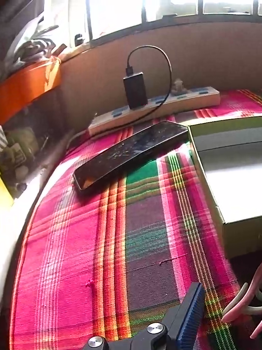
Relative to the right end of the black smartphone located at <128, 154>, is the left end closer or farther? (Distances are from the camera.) closer
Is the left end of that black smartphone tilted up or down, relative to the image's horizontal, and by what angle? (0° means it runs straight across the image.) 28° down
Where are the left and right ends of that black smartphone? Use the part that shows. <73, 188> and <187, 127>
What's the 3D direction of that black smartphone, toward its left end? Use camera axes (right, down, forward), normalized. [-0.87, 0.46, -0.16]
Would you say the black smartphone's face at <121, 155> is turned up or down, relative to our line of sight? up
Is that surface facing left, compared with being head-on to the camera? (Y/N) Y
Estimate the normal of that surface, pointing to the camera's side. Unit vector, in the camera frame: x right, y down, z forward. [-0.34, -0.80, -0.49]
